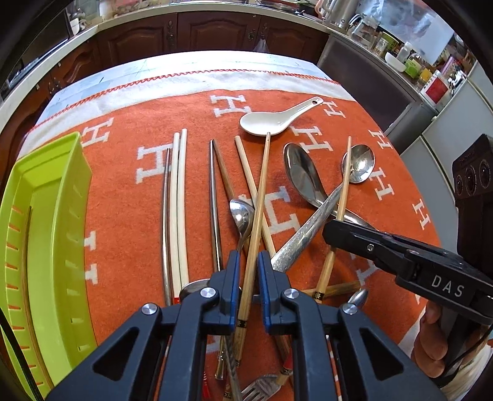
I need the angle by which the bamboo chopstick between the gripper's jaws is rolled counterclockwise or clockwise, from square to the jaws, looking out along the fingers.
12° clockwise.
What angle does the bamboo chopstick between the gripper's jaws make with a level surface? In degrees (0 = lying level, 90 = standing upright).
1°.
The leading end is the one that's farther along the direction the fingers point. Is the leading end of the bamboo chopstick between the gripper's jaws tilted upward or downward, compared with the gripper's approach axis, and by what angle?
47° upward.
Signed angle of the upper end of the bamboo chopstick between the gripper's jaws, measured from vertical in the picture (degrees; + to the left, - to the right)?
-8
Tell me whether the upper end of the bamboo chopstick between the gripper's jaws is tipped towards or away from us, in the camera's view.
Away from us.
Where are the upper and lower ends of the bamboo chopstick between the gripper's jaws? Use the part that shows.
column 269, row 132 and column 235, row 362
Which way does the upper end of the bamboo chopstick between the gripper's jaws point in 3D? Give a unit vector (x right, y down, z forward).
(0.15, -0.85, 0.50)
